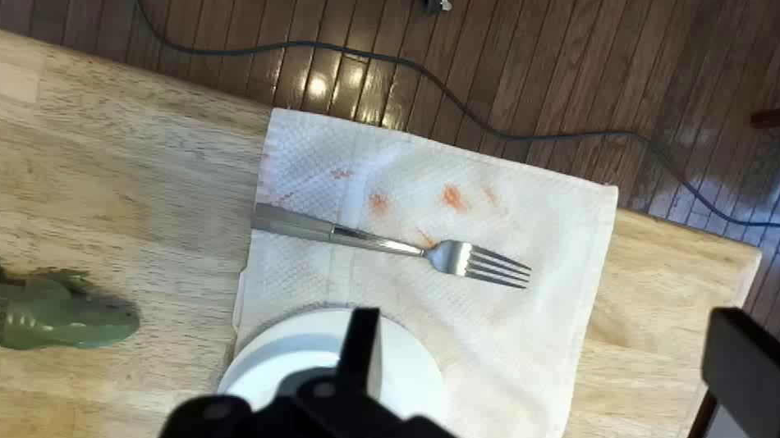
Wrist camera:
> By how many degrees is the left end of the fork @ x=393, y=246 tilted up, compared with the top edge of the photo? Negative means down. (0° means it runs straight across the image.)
12
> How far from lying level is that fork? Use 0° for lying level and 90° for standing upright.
2 degrees
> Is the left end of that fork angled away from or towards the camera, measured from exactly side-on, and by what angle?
8 degrees towards
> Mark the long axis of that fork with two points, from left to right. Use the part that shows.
x=253, y=216 and x=530, y=274
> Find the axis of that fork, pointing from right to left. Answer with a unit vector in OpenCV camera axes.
(-0.97, -0.21, -0.12)
